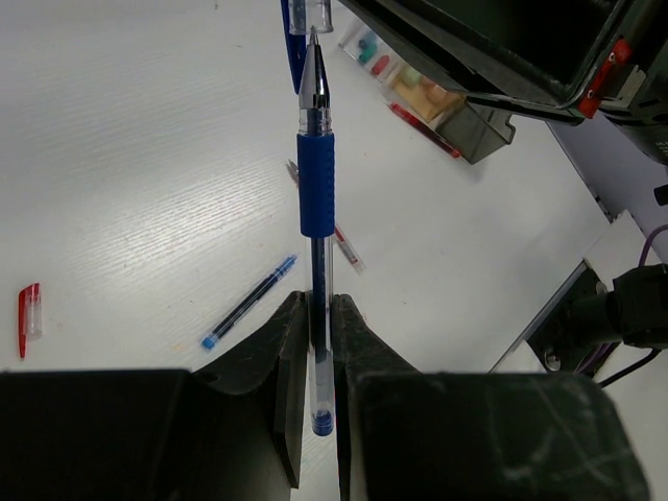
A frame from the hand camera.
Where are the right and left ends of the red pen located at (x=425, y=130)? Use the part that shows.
(x=460, y=156) and (x=389, y=103)
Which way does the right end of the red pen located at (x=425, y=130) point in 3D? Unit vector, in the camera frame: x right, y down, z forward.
(0.82, 0.50, 0.27)
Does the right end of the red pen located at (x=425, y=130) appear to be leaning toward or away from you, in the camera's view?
away from me
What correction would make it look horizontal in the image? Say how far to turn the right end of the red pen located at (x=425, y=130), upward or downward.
turn it upward by 37 deg
